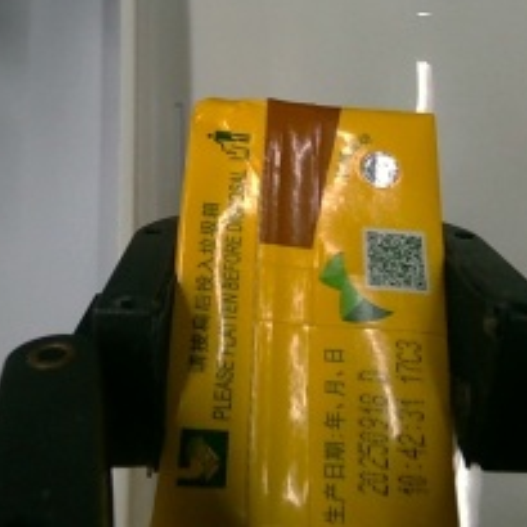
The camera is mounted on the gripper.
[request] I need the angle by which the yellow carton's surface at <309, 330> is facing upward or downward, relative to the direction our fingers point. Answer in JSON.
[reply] {"direction": "up", "degrees": 37}
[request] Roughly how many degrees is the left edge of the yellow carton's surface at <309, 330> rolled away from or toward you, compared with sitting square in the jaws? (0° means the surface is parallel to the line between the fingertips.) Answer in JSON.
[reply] {"direction": "none", "degrees": 0}
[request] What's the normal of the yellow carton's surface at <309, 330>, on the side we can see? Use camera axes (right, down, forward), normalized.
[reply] (0.04, -0.25, -0.97)
